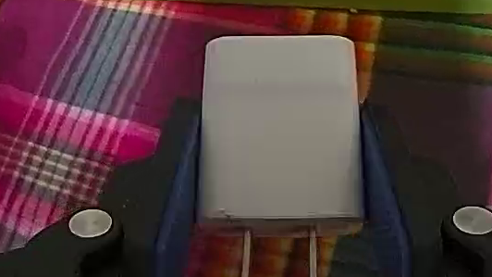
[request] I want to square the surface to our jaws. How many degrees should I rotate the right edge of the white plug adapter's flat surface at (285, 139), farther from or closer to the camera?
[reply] turn it 2 deg farther from the camera
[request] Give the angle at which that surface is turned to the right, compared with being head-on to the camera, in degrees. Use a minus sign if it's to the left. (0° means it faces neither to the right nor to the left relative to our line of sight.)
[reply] -1
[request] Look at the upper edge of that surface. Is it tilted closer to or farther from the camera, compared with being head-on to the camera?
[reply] farther
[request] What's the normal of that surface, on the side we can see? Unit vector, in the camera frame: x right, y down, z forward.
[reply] (-0.08, -0.32, -0.94)
